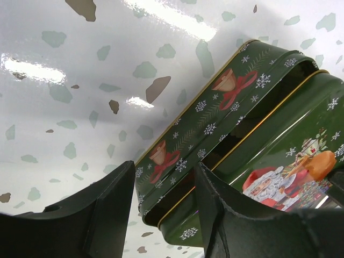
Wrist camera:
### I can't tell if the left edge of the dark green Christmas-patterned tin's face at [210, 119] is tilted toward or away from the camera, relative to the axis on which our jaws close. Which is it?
Away from the camera

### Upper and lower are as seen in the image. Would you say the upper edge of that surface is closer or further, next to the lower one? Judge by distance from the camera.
Further

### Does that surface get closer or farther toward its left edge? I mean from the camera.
Farther

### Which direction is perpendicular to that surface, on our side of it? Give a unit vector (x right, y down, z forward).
[-0.68, -0.44, -0.59]

